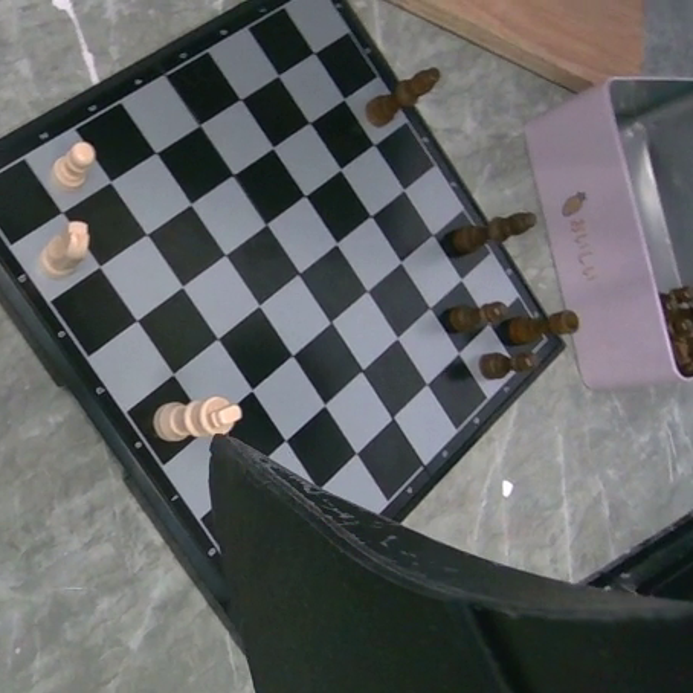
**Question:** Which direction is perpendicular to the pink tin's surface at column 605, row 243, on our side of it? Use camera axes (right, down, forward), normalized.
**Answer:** (-0.72, 0.10, -0.68)

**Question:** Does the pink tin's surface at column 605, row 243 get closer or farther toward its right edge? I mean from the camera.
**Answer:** Closer

